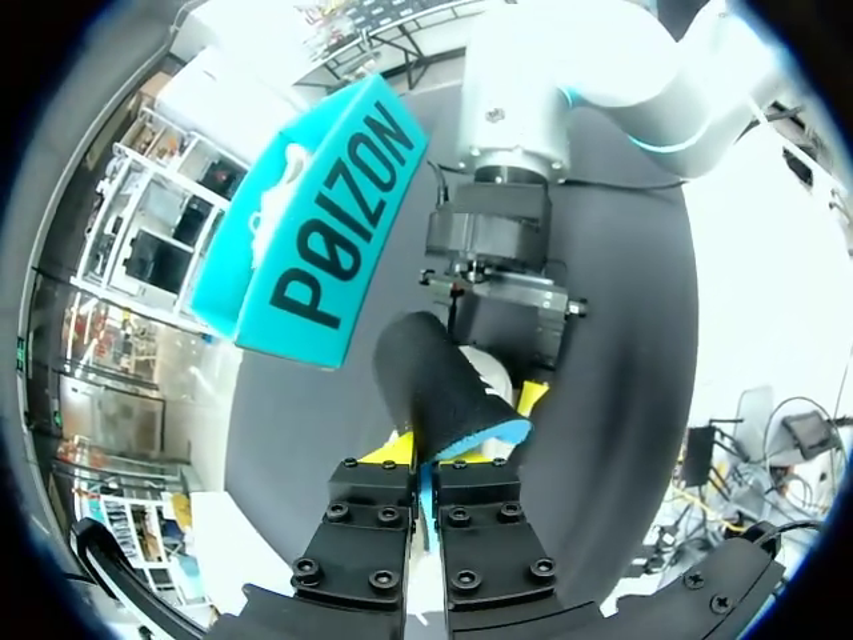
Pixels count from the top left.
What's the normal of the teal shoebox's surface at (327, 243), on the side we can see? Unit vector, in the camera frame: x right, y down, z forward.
x=0.83, y=0.19, z=-0.53
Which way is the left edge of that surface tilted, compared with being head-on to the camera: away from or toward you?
toward
